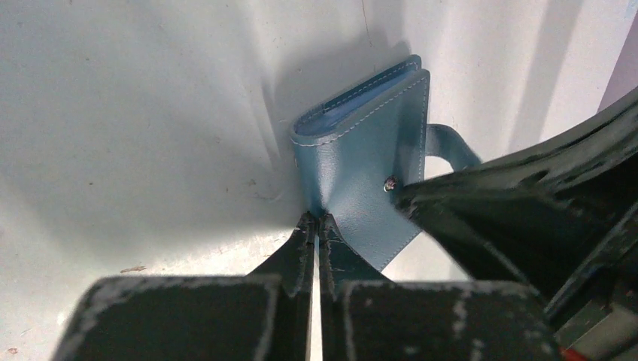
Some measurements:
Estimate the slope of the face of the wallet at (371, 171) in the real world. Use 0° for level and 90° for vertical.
2 deg
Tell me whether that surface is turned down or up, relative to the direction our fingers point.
up
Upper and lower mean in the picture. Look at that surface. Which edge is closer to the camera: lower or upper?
the upper edge
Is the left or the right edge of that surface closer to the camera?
the left edge
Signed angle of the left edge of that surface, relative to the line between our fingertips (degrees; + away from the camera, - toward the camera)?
-40
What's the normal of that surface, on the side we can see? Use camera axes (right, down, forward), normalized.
[0.64, 0.36, -0.68]
